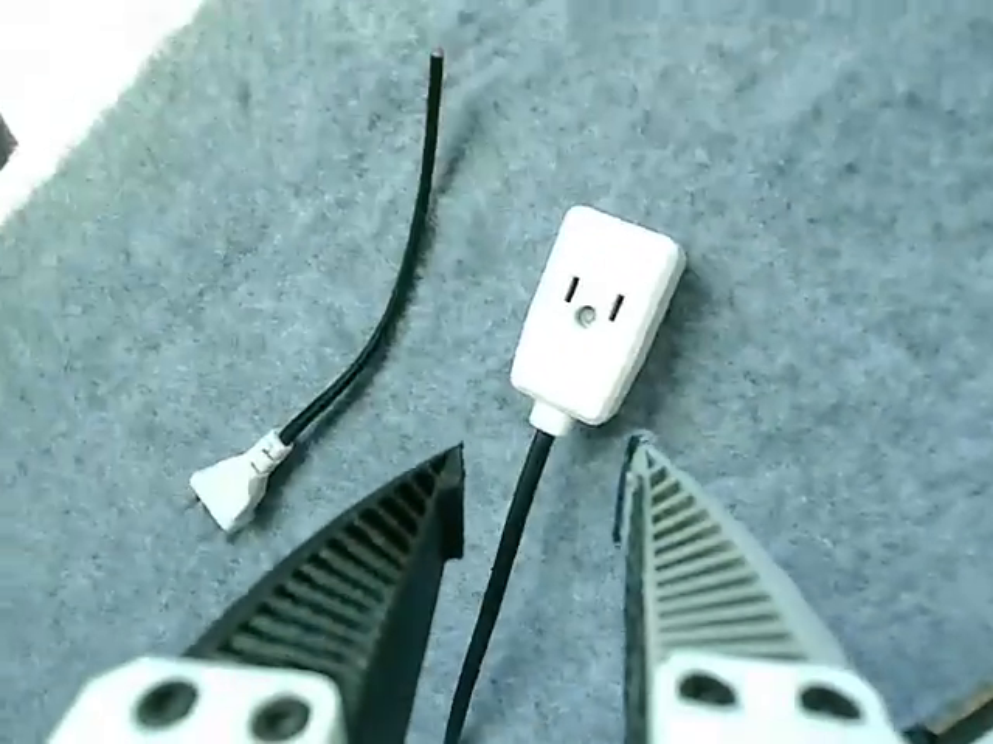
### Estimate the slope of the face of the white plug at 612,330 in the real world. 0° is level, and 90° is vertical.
5°.

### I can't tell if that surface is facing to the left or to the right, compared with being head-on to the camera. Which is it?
To the left.

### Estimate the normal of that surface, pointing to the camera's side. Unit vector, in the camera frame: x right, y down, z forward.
(-0.38, 0.09, -0.92)

